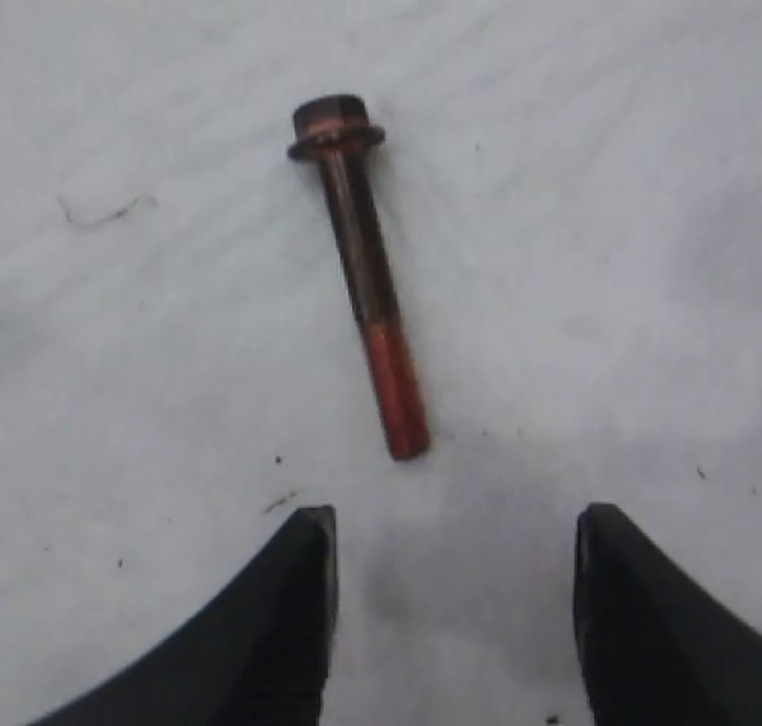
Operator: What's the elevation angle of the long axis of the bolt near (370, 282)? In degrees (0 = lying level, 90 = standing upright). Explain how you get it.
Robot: Ends: lower (413, 459); upper (325, 96)
Axis, upper to lower (right, down, forward): x=0.23, y=0.97, z=0.07
Up: x=-0.13, y=0.11, z=-0.99
Result: 0 deg.
